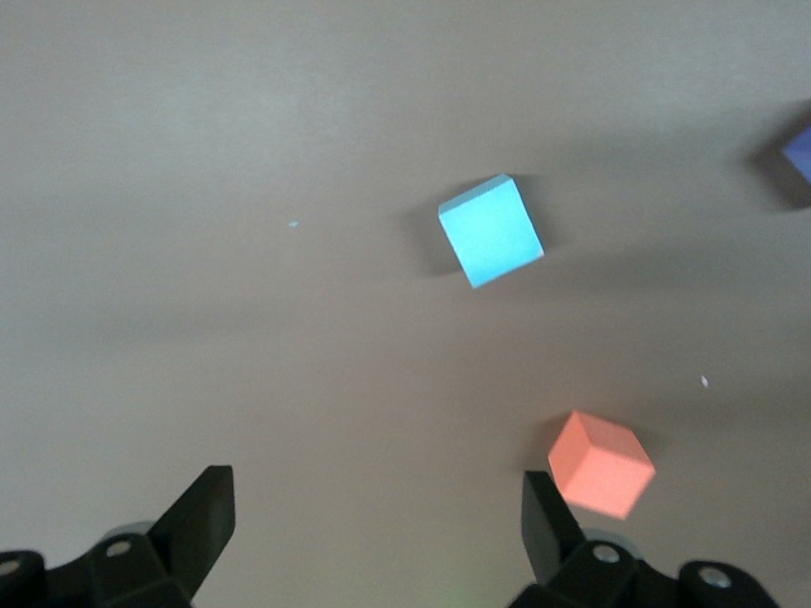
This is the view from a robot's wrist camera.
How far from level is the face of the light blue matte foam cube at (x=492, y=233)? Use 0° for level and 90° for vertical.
1 degree
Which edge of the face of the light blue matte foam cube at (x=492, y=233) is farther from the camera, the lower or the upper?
The lower edge
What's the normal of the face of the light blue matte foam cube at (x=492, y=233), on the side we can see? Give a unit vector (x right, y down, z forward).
[-0.05, 0.31, -0.95]
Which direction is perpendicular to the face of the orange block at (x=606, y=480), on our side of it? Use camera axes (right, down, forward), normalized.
[-0.07, 0.33, -0.94]
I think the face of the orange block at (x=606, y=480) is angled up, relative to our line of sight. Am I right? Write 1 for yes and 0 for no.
0
